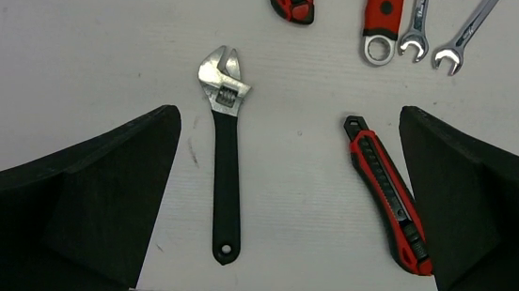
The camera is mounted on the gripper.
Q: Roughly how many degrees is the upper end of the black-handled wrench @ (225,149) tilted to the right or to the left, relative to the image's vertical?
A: 1 degree left
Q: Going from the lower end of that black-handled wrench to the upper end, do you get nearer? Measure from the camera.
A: yes
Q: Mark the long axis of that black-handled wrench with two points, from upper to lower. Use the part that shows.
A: (223,46) and (228,264)
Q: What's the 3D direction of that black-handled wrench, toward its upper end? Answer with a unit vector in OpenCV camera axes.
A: x=-0.04, y=-0.99, z=-0.13
